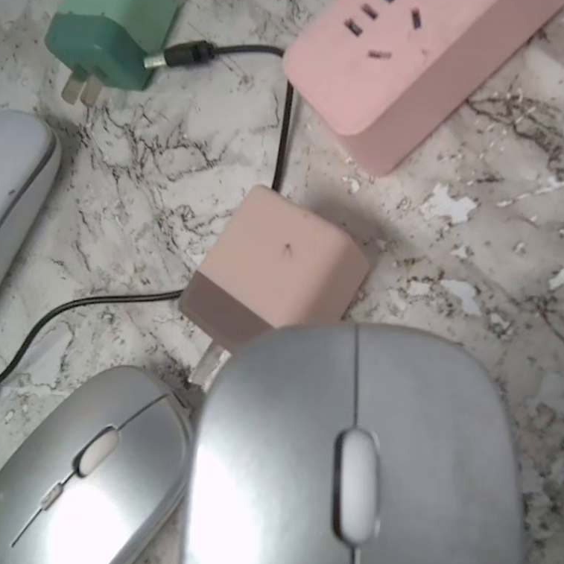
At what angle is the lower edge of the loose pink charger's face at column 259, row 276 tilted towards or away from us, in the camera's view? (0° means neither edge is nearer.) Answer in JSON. {"direction": "towards", "degrees": 22}
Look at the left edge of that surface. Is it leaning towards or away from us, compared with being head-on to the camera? Away
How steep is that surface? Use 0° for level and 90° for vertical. 0°
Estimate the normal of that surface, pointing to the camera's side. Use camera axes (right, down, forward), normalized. [-0.45, -0.32, -0.83]
